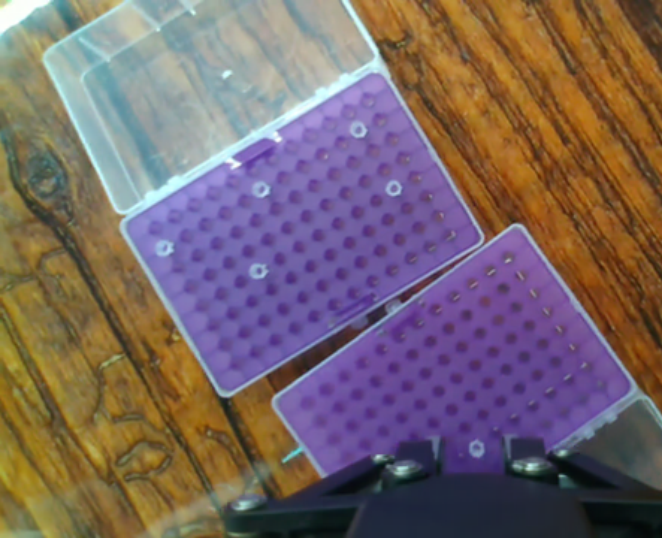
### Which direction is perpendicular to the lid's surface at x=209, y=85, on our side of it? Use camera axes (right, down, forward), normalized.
(-0.20, 0.00, -0.98)

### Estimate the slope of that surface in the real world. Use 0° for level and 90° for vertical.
2 deg.

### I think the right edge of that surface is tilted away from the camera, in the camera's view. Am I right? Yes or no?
No.

